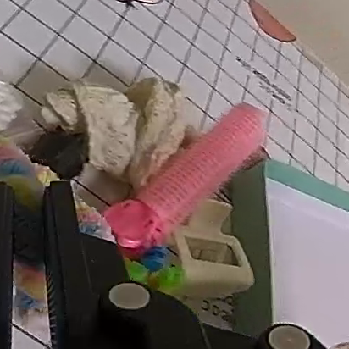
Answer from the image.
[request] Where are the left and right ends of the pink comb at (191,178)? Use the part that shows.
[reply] (118,244) and (261,109)
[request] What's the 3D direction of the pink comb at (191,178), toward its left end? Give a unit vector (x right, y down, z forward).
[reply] (-0.69, 0.63, -0.35)
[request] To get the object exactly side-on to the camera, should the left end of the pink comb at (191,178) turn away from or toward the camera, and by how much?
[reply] Turn it 23 deg away from the camera.
